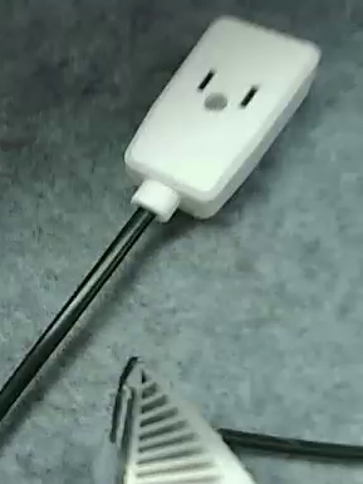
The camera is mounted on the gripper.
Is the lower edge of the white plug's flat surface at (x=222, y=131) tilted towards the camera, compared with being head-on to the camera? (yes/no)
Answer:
Yes
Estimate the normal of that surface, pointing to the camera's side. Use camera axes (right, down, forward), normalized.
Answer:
[-0.05, -0.29, -0.96]
